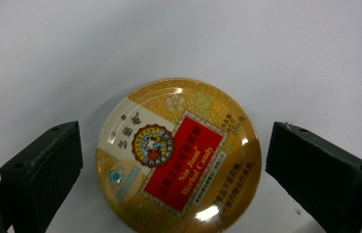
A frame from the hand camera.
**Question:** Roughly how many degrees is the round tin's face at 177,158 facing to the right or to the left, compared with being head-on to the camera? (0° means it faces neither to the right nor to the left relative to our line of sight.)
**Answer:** 4 degrees right

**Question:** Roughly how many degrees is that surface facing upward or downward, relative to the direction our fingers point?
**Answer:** 19 degrees up

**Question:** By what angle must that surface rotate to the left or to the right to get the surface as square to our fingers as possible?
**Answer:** turn it 1 degree right

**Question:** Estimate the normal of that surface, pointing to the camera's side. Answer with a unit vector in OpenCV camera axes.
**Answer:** x=0.09, y=-0.03, z=-1.00

